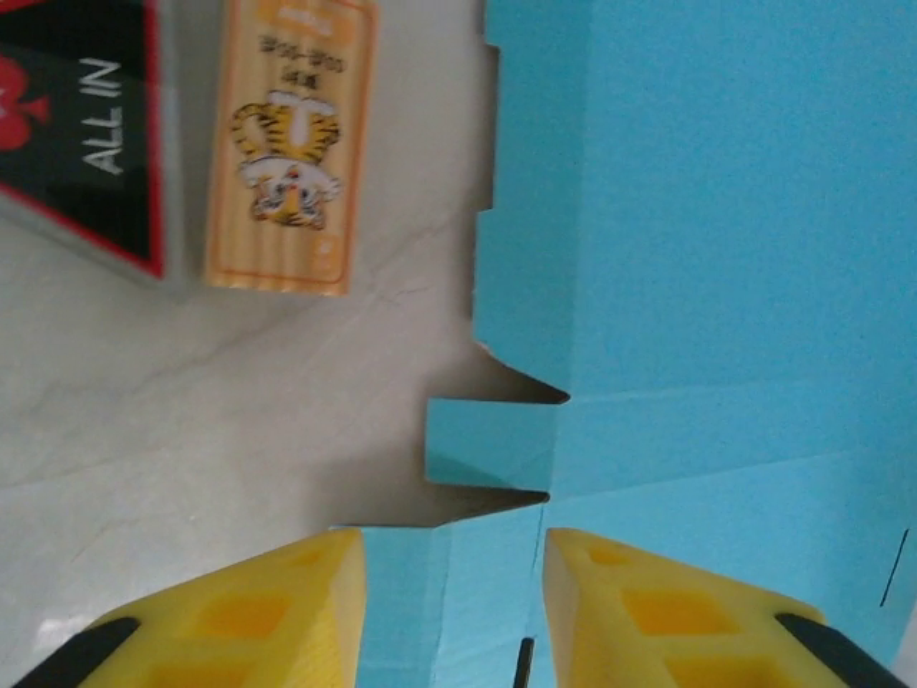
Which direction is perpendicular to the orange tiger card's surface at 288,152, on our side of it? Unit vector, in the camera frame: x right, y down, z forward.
x=0.47, y=0.18, z=-0.86
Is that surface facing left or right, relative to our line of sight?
right
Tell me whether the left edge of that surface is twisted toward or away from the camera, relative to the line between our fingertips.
toward
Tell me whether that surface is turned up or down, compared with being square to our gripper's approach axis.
up
